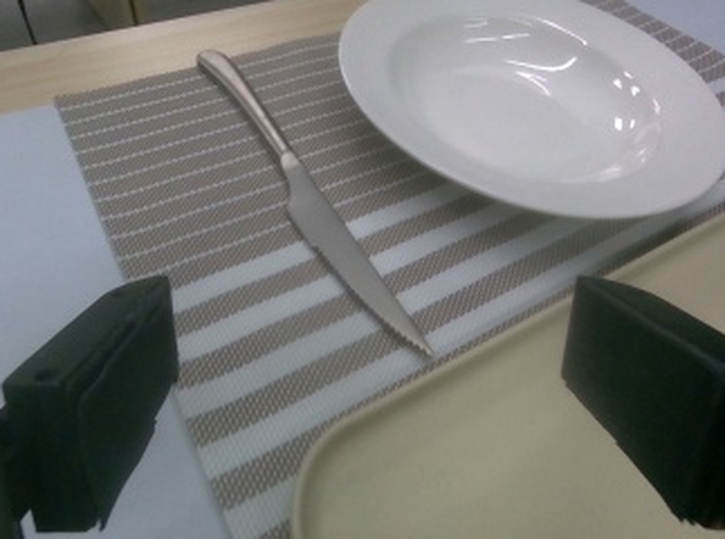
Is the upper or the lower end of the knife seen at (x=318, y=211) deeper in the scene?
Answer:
Upper
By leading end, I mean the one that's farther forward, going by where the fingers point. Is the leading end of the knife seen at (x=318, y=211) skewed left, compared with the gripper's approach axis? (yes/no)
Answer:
Yes
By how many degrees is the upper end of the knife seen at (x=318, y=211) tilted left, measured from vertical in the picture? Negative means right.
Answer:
33
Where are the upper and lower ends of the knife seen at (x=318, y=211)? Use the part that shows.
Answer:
(x=211, y=45) and (x=417, y=365)
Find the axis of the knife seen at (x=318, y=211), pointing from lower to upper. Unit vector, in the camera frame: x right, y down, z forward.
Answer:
x=-0.49, y=-0.76, z=0.42
